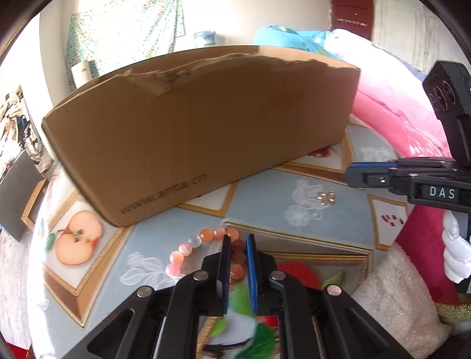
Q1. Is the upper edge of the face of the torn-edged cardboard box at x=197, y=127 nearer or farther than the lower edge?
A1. nearer

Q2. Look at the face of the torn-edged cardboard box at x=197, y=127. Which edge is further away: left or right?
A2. right

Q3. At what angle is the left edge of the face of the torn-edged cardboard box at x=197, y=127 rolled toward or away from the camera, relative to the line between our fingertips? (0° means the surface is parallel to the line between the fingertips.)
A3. 29 degrees toward

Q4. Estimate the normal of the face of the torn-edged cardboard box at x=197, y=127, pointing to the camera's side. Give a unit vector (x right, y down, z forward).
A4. (0.49, 0.63, -0.60)

